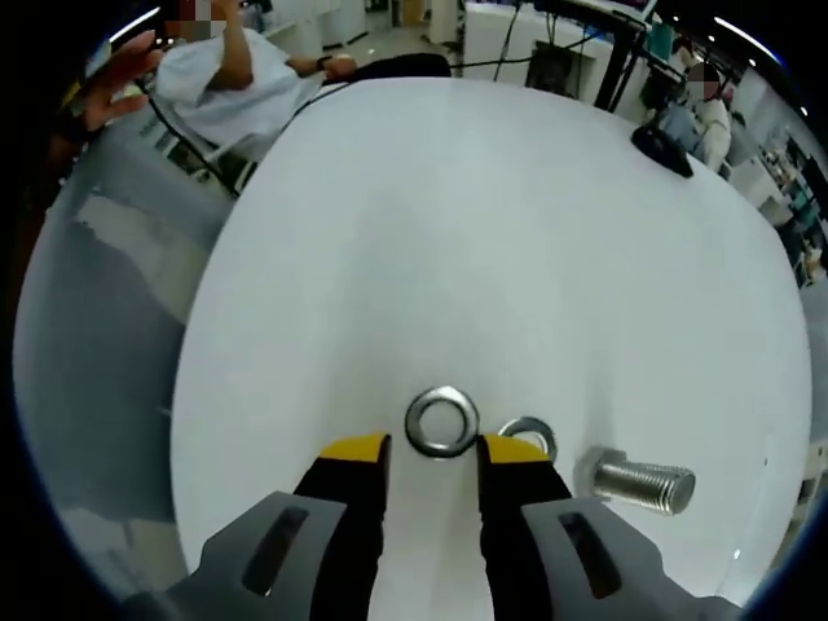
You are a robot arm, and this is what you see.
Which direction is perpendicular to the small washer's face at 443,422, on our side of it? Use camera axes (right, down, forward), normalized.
[-0.05, -0.37, -0.93]
